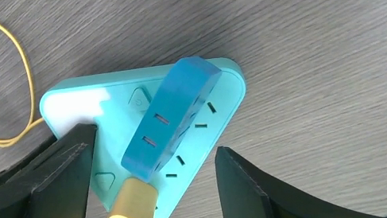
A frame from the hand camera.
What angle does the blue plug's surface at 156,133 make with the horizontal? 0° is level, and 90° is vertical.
10°
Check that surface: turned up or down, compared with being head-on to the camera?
down
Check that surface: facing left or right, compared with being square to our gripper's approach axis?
left
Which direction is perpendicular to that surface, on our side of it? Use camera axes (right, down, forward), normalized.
[-0.11, 0.27, -0.96]
